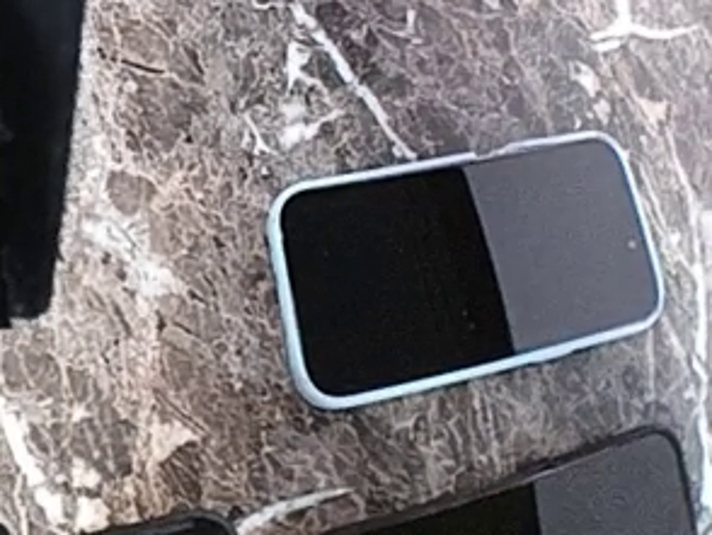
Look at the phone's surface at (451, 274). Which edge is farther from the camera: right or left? right
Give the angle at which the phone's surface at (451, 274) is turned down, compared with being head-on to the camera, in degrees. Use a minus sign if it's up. -17
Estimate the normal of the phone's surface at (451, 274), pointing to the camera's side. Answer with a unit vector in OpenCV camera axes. [0.29, -0.27, -0.92]
